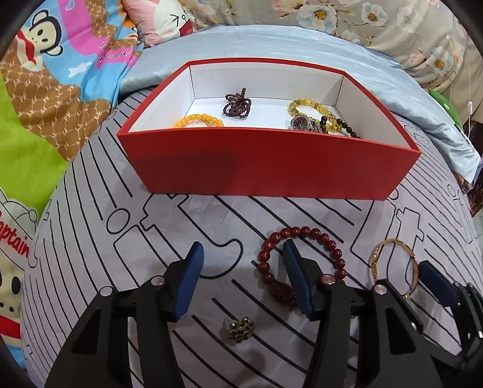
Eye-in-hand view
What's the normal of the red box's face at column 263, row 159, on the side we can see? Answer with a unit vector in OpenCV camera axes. (-0.05, 0.83, -0.55)
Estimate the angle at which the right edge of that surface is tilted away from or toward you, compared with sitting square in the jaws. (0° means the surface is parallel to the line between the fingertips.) 3 degrees toward
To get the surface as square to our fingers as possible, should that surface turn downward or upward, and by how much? turn it 42 degrees up
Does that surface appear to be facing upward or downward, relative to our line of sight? down
